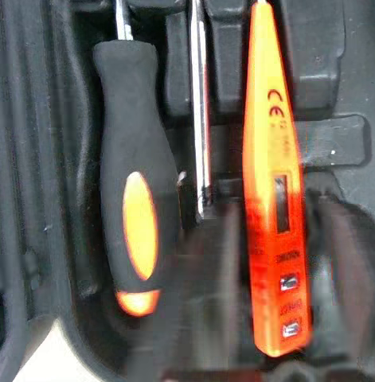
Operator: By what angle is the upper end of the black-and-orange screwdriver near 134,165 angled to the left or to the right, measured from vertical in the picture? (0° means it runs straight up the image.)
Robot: 4 degrees left
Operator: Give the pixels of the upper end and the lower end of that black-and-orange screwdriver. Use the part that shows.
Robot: 123,0 and 146,315
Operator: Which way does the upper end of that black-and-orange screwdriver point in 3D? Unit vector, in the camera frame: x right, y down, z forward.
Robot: x=-0.07, y=-1.00, z=0.02
